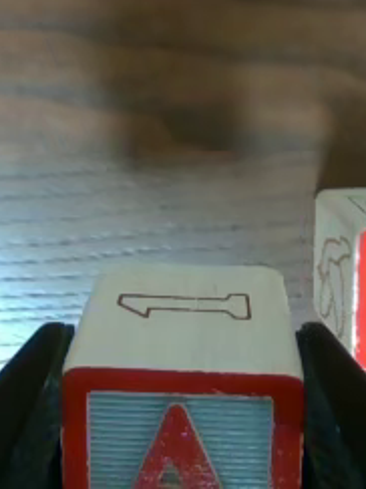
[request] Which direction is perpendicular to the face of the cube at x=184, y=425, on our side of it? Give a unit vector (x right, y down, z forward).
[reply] (-0.02, 0.34, -0.94)
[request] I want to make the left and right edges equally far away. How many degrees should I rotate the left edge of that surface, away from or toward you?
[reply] Turn it 1° toward me
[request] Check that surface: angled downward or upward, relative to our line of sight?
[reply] Down
